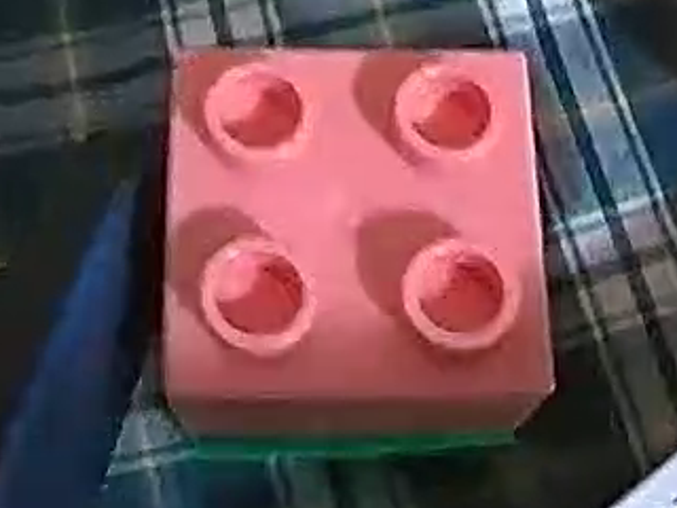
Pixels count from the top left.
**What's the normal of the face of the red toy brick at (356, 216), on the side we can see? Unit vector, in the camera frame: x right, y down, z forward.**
(-0.03, -0.19, -0.98)

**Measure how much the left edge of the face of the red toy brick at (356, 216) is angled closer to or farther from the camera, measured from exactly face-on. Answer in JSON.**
{"direction": "farther", "degrees": 1}

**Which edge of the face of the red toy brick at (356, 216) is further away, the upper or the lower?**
Upper

